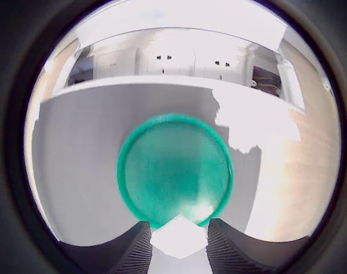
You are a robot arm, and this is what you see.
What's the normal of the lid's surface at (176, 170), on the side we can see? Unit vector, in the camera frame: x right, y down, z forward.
x=-0.10, y=-0.10, z=-0.99
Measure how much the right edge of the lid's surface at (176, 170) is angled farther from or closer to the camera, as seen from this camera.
Closer to the camera by 5 degrees
